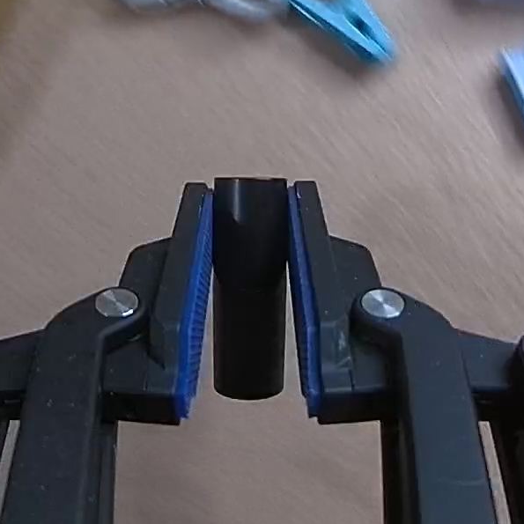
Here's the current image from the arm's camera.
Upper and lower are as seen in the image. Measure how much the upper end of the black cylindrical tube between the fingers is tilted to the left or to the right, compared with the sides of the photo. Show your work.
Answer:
Ends: upper (251, 178); lower (246, 399)
Result: To the right by 1 degree.
